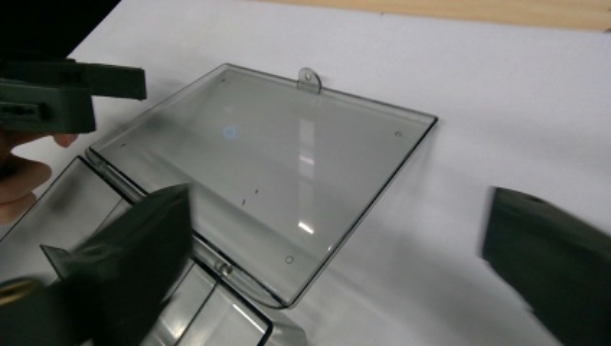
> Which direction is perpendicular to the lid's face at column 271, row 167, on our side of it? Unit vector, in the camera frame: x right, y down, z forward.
(-0.36, -0.48, -0.80)
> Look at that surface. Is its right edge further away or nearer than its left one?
nearer
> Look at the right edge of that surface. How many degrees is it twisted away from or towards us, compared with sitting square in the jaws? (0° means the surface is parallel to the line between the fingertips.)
22° towards
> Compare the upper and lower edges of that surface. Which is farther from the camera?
upper
